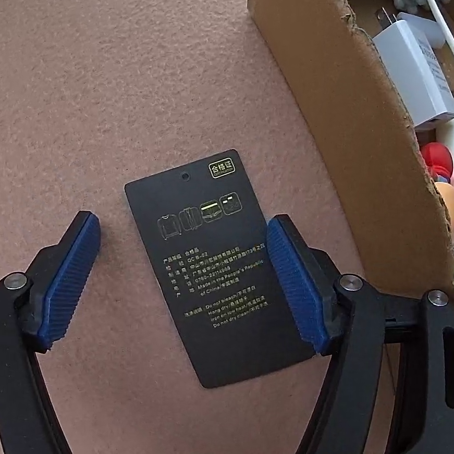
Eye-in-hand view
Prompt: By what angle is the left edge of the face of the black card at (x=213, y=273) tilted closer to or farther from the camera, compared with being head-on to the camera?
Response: 6 degrees closer.

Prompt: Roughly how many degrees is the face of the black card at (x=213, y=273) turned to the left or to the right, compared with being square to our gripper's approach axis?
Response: 0 degrees.

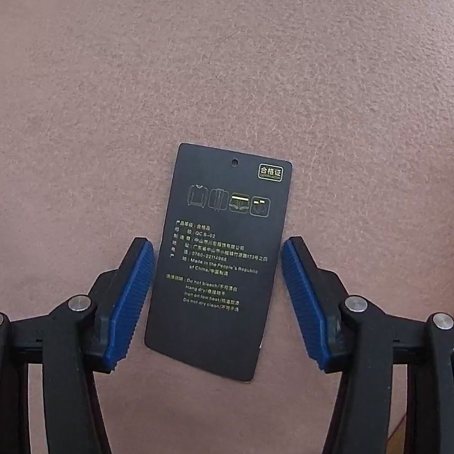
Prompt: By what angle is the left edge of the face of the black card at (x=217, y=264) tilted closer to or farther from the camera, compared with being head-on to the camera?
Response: 3 degrees farther.

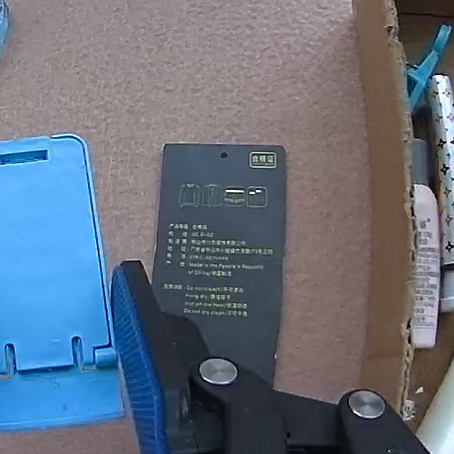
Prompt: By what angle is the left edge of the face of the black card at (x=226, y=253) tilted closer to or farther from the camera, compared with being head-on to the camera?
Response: 3 degrees farther.

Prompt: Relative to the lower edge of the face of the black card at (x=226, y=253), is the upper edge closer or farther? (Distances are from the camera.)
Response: Farther.

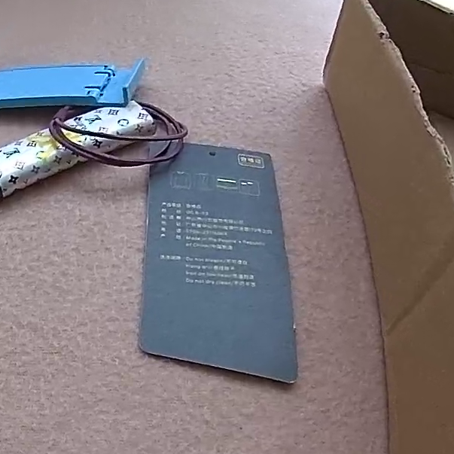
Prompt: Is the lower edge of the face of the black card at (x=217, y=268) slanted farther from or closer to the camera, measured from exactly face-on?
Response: Closer.

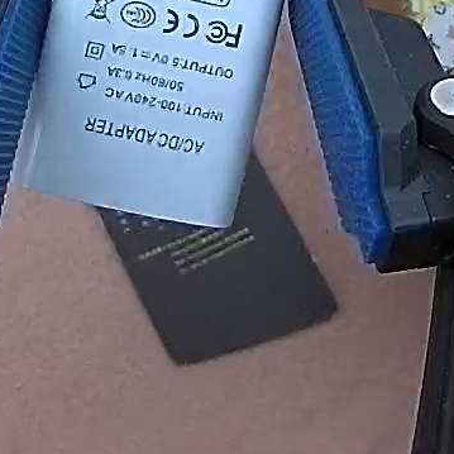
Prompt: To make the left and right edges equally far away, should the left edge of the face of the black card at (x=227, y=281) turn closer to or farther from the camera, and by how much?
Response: Turn it 14 degrees farther from the camera.

